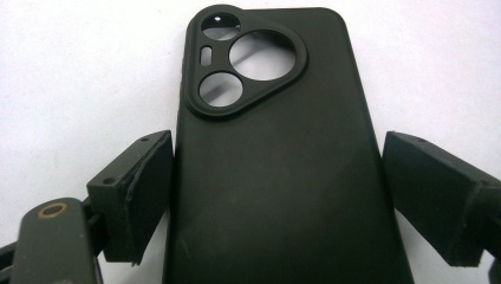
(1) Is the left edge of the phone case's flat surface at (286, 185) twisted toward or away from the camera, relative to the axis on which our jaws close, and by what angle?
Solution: 3 degrees away from the camera.
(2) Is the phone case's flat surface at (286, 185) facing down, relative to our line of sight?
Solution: No.
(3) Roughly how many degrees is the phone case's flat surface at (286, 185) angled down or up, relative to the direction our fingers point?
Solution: 39 degrees up.
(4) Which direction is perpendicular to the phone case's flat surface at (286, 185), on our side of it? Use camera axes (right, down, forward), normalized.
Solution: x=-0.05, y=-0.36, z=-0.93
